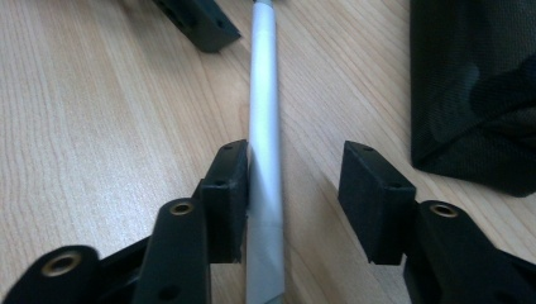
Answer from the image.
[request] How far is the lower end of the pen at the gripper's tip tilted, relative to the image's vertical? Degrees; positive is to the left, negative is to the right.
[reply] 0
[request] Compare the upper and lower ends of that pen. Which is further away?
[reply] Upper
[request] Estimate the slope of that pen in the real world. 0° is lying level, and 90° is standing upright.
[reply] 0 deg
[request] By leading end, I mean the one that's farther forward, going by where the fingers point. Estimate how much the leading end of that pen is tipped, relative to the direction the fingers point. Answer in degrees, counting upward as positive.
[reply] 47
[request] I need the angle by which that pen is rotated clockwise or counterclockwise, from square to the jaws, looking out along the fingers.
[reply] CCW by 1 deg
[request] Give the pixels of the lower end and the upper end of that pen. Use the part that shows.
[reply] 266,303 and 263,0
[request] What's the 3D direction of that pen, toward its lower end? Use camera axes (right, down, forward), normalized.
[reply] x=0.01, y=0.90, z=-0.43
